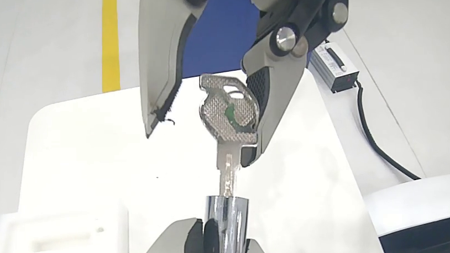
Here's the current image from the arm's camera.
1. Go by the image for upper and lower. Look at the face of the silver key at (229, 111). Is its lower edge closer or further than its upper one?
Closer
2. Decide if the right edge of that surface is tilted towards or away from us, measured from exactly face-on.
Away from us
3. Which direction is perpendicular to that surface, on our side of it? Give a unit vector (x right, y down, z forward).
(0.19, -0.38, -0.90)
